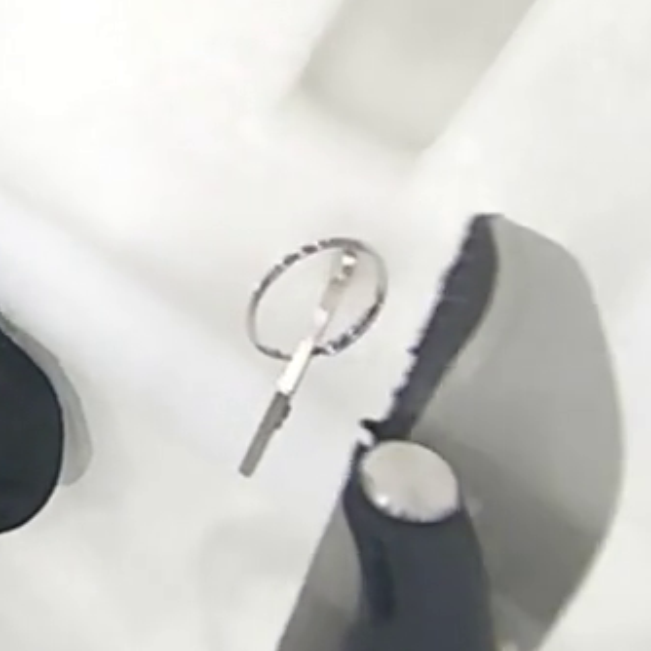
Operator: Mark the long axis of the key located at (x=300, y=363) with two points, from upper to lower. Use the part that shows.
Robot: (x=356, y=251) and (x=243, y=474)
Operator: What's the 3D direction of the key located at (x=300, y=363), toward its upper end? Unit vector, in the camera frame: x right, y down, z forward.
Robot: (0.36, -0.71, -0.61)
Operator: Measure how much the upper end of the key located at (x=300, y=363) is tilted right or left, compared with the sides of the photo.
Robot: 27 degrees right
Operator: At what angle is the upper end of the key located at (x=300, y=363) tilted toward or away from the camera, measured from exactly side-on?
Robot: 41 degrees toward the camera
